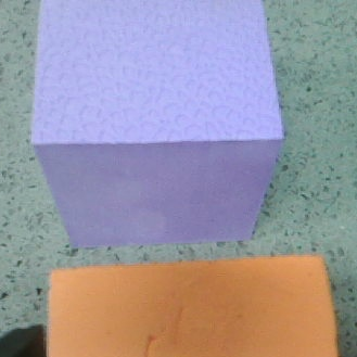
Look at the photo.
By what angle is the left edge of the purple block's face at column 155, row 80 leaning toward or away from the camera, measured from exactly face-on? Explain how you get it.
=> Normal (right, down, forward): (0.00, -0.53, -0.85)
Result: 2 deg away from the camera
